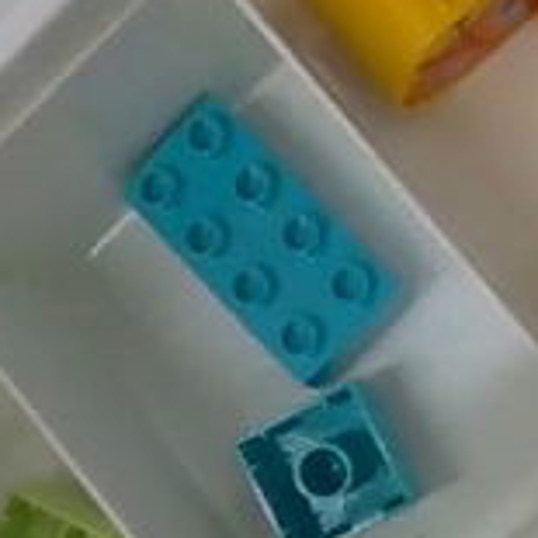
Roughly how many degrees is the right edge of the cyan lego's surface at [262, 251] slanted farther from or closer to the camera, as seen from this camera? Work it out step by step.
Normal (right, down, forward): [-0.24, -0.06, -0.97]
Result: closer to the camera by 14 degrees
